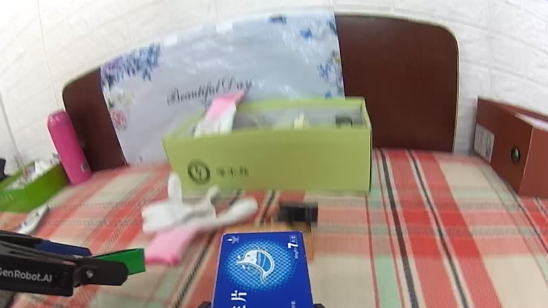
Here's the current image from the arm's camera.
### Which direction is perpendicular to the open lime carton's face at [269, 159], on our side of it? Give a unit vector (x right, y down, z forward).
(-0.23, 0.42, -0.88)

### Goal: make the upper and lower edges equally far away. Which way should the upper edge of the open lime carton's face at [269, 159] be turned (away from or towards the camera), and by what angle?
turn it 27 degrees away from the camera

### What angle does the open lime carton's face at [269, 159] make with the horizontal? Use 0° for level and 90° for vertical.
88 degrees

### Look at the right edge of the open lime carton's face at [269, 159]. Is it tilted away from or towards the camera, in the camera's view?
towards

